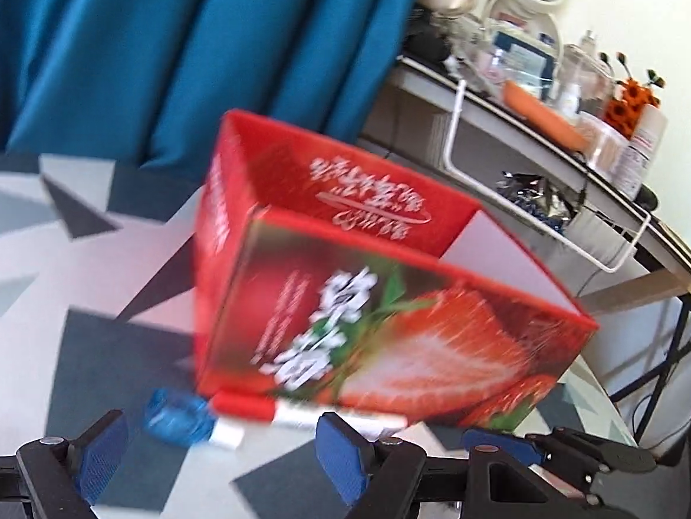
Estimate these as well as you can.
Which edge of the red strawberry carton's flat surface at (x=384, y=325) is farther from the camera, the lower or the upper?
The lower edge.
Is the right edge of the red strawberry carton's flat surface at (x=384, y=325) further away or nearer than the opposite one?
Further away.
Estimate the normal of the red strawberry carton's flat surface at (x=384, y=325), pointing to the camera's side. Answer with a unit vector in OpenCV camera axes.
[0.27, 0.50, -0.82]
